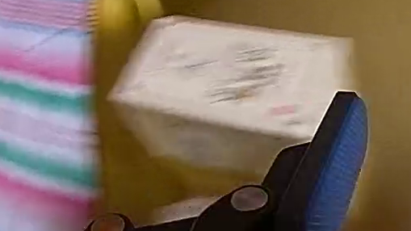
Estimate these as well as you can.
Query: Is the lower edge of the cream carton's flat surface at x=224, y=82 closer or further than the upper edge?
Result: Closer.
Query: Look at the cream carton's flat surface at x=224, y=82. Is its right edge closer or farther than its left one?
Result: Closer.
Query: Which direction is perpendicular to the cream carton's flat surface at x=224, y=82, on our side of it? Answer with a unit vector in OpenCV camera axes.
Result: x=-0.33, y=-0.53, z=-0.79
